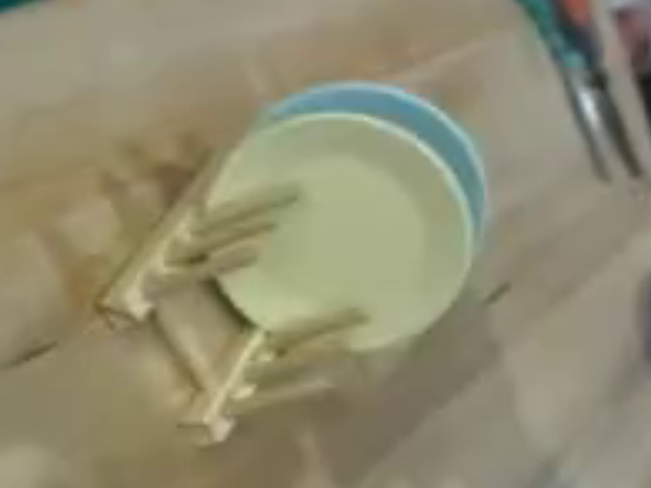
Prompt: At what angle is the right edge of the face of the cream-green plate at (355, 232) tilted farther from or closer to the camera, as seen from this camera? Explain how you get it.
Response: Normal (right, down, forward): [-0.24, 0.45, -0.86]
Result: closer to the camera by 14°

